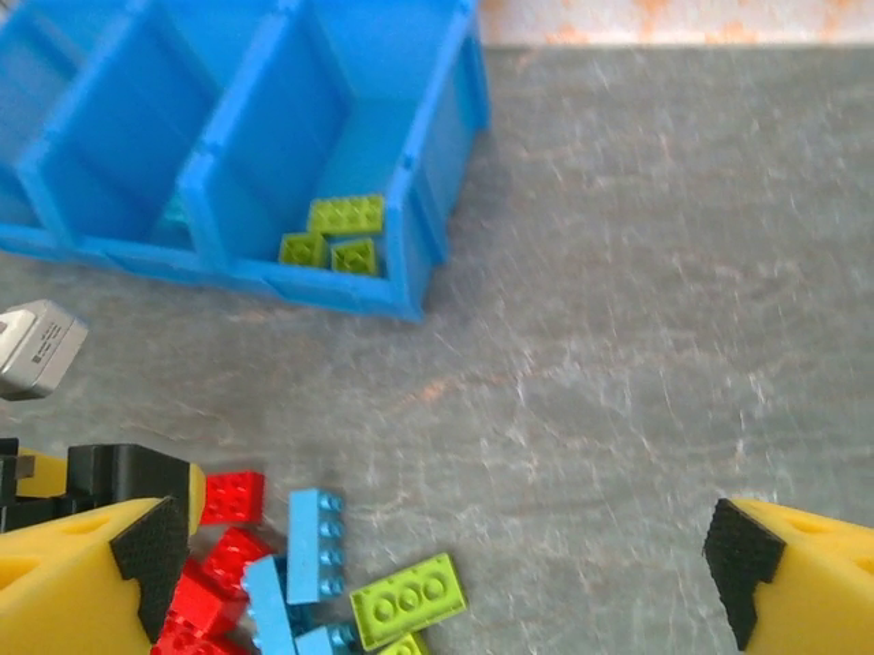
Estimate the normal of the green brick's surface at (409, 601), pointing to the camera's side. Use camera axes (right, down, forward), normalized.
(-0.21, -0.40, -0.89)
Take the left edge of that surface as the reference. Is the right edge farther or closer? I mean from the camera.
closer
